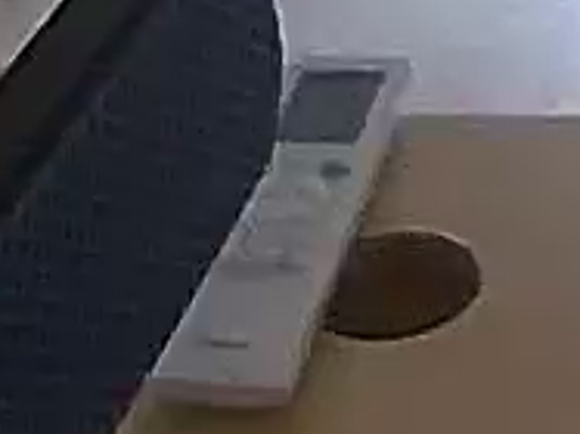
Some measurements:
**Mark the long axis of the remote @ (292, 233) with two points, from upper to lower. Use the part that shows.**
(370, 46) and (217, 419)

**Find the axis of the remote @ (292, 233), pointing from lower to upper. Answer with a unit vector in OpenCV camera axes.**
(0.27, -0.60, 0.76)

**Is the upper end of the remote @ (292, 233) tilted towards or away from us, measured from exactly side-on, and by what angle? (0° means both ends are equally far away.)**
50 deg away from us

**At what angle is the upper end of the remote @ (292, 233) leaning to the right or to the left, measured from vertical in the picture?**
22 deg to the right

